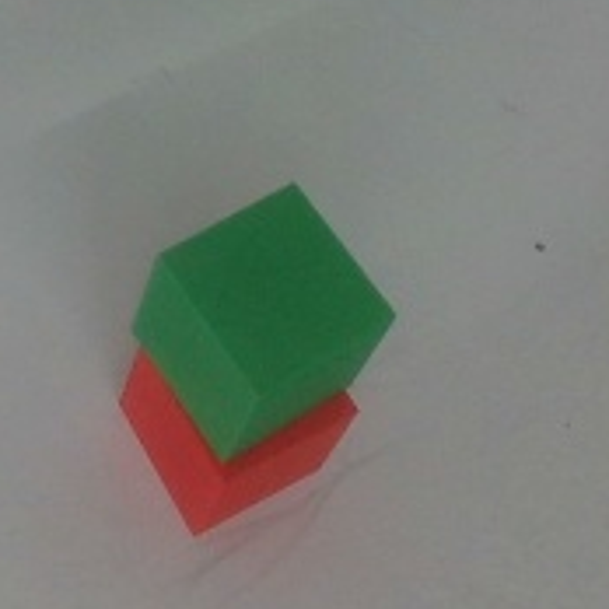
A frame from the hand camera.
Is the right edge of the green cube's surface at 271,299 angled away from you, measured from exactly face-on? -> Yes
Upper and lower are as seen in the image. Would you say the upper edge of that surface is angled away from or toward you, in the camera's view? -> Away
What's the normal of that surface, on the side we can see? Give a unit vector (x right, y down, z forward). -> x=0.19, y=-0.36, z=-0.91
